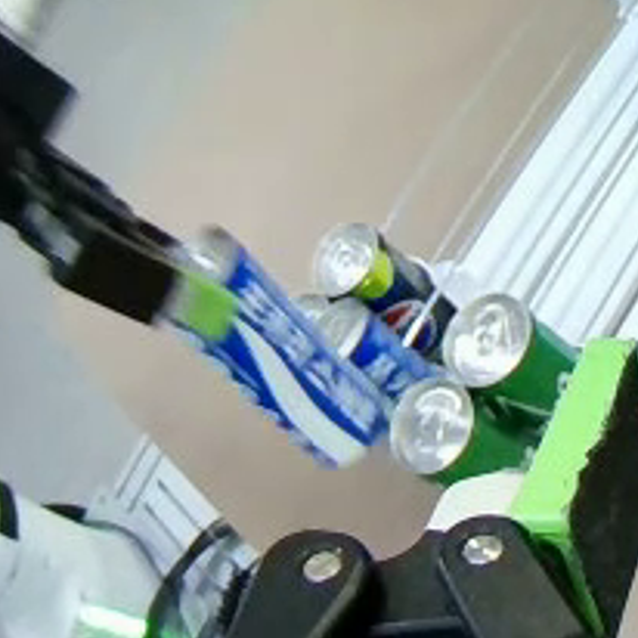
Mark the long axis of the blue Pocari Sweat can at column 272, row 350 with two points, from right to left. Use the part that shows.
column 372, row 444 and column 178, row 252
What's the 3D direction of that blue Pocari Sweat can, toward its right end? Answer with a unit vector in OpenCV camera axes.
[0.54, 0.54, 0.65]
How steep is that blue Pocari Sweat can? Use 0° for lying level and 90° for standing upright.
82 degrees.
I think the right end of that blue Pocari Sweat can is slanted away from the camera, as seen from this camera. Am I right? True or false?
True.
